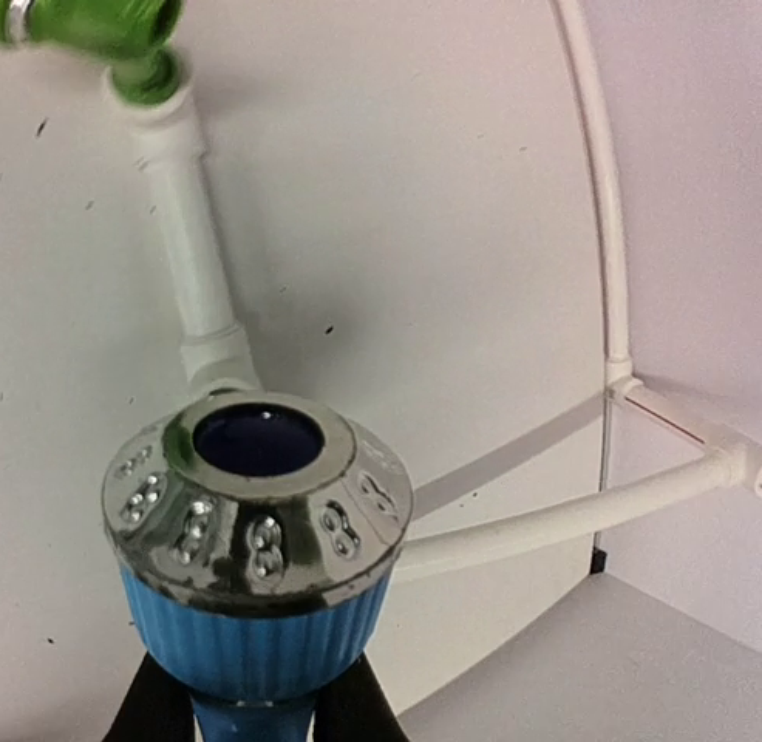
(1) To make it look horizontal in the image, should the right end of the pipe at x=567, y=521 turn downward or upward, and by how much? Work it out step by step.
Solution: Ends: right x=740, y=460; left x=390, y=564
Result: Turn it 17 degrees down
